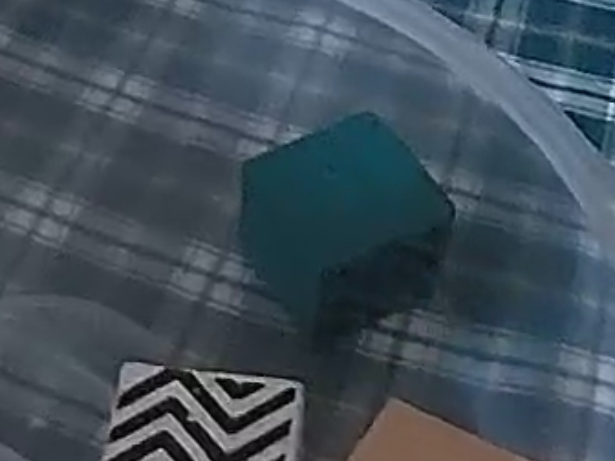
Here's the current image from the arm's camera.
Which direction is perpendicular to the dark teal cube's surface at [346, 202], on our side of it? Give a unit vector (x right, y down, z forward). x=0.04, y=-0.57, z=-0.82
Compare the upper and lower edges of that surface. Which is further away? upper
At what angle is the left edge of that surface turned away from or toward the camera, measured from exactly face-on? 4° toward
